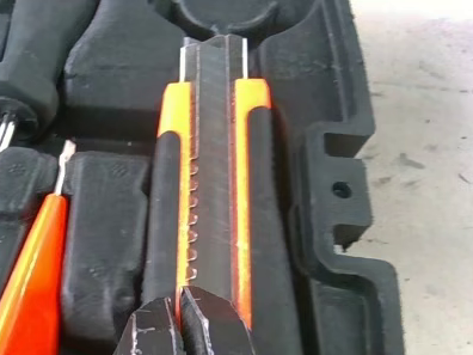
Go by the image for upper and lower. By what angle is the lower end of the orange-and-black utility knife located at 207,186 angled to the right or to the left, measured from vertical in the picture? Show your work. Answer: Ends: lower 192,320; upper 222,34
Result: To the left by 6 degrees
